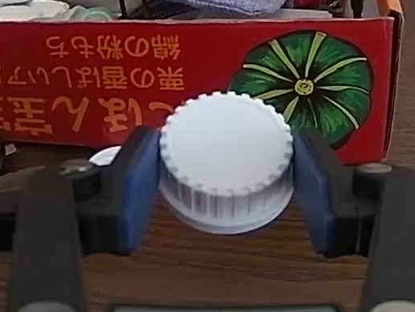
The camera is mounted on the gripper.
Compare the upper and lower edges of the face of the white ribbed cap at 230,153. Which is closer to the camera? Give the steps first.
Normal (right, down, forward): [-0.02, -0.57, -0.82]
Result: Lower.

